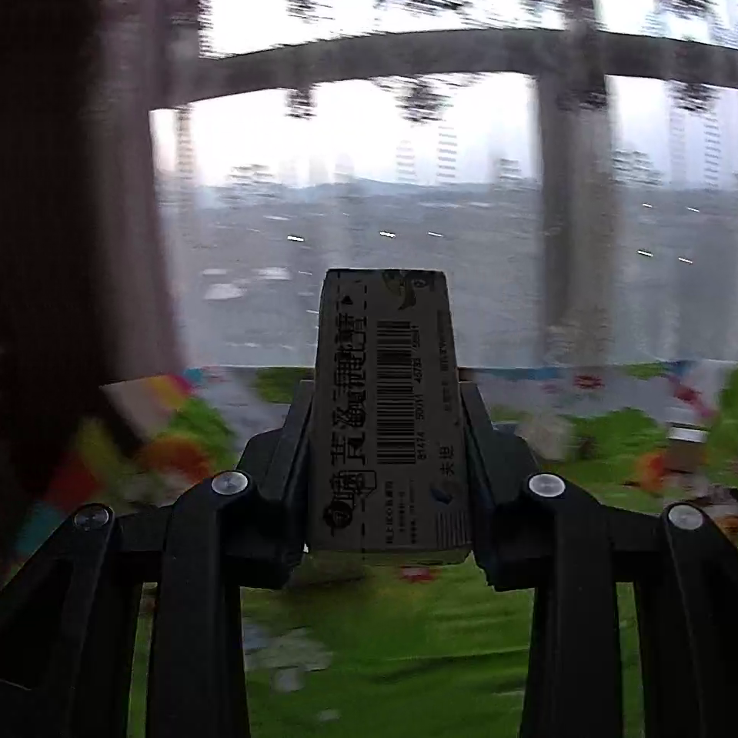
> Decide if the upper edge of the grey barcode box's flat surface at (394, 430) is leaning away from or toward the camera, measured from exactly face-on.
Away
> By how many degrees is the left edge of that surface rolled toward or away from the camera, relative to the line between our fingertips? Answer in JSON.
{"direction": "away", "degrees": 2}
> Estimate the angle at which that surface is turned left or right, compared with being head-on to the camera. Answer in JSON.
{"direction": "none", "degrees": 0}
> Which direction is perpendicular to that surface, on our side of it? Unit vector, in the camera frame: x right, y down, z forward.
(-0.05, -0.52, -0.86)
